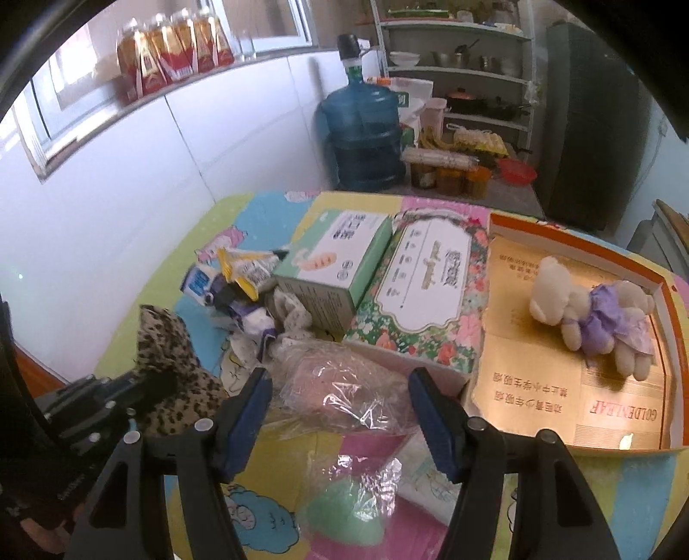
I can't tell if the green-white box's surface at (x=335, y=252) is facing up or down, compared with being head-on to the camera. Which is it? Up
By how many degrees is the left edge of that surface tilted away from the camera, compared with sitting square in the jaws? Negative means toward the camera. 15
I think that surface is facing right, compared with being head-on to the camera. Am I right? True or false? False
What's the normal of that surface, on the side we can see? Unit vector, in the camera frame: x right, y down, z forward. [-0.24, -0.66, -0.71]
